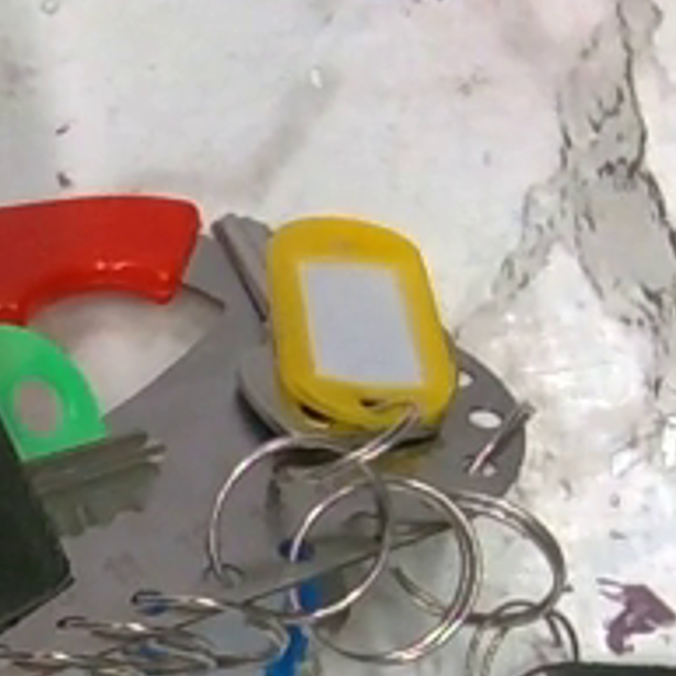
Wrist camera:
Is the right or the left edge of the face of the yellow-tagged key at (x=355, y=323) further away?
The right edge.
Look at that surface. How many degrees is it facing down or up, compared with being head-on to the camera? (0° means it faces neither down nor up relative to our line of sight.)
Up by 46 deg.
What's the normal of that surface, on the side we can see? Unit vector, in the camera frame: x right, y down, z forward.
x=0.23, y=-0.69, z=-0.68
